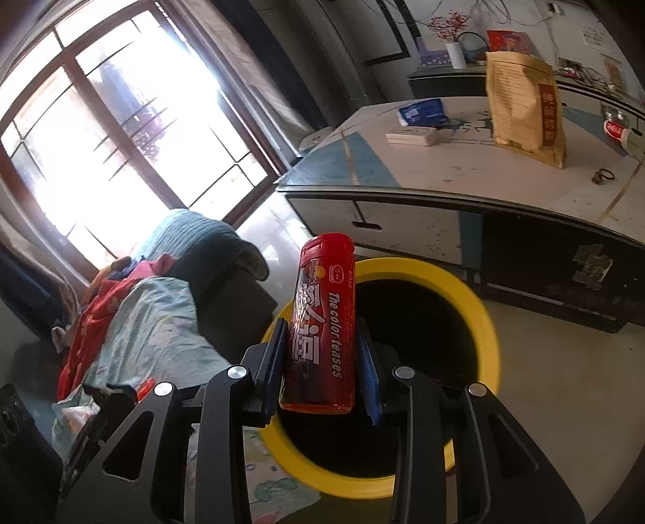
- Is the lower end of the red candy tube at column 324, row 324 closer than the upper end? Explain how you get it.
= Ends: lower column 317, row 415; upper column 329, row 232
Axis, upper to lower (right, down, forward): [-0.06, 0.81, -0.58]
Result: Yes.
